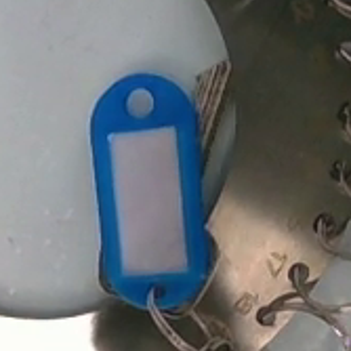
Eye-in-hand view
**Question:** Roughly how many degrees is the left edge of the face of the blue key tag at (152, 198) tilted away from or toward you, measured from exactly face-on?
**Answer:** 2 degrees away.

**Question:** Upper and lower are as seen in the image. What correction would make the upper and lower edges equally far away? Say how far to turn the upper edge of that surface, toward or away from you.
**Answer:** 0 degrees.

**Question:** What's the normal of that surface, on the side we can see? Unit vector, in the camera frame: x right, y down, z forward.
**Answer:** x=0.00, y=-0.02, z=-1.00

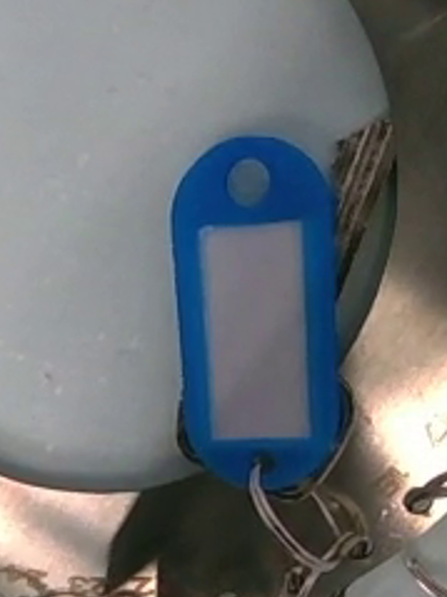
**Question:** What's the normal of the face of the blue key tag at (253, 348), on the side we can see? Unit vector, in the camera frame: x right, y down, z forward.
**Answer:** x=-0.07, y=0.11, z=-0.99

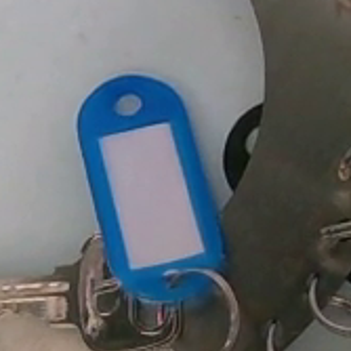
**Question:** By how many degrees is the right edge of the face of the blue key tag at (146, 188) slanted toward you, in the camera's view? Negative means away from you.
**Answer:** 5

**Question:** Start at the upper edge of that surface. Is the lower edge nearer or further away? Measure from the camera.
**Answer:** Nearer.

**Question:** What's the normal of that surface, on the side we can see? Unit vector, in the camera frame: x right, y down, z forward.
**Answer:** x=-0.05, y=-0.40, z=-0.91

